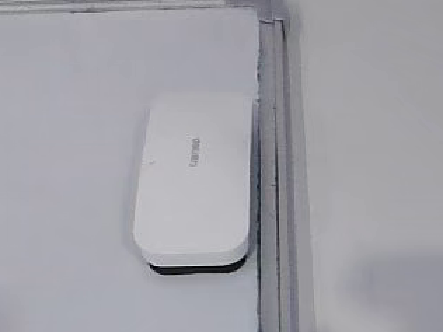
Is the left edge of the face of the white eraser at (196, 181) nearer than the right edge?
No.

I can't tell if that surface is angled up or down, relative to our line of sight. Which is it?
Up.

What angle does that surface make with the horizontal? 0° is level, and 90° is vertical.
2°.

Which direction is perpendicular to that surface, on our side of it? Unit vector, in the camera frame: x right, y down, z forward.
[-0.11, -0.71, -0.69]

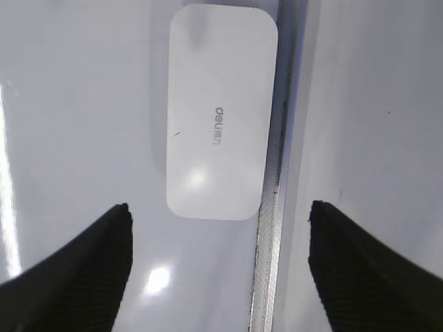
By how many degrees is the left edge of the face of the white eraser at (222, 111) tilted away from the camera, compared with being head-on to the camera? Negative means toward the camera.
1

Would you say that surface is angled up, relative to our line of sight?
No.

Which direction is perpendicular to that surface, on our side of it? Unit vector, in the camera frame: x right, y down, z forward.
[-0.02, 0.33, -0.94]

